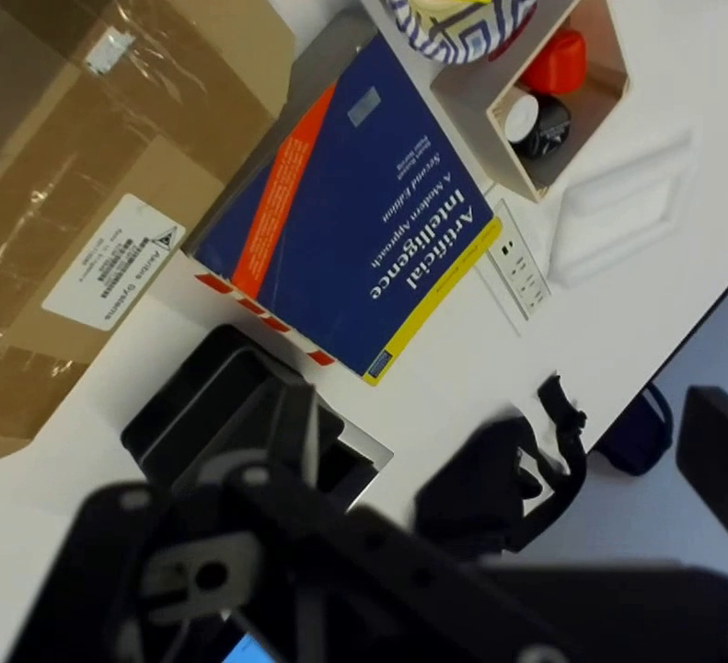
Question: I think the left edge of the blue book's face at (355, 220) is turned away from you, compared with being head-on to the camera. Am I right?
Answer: no

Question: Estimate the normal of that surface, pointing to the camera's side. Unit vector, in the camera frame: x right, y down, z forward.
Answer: x=0.62, y=0.49, z=-0.62

